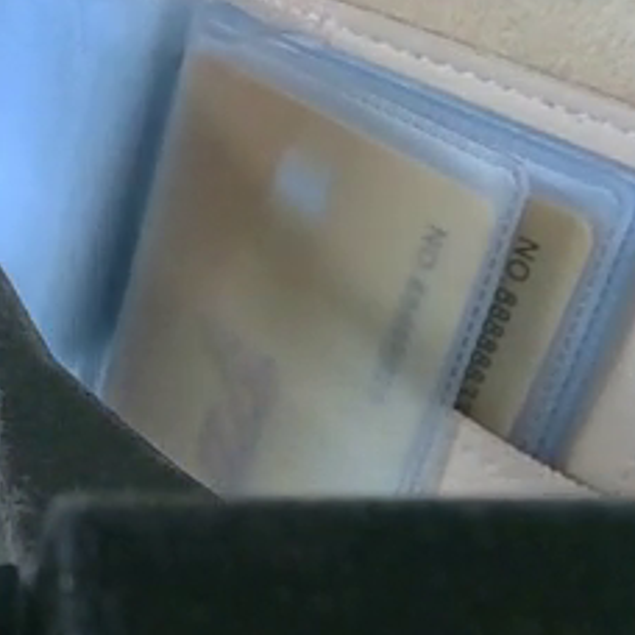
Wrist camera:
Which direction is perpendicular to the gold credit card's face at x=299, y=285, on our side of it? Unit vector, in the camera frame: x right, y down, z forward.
(-0.49, 0.22, -0.85)
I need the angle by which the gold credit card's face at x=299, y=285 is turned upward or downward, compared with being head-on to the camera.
down by 13°
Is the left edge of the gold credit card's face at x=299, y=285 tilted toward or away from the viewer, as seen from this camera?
away
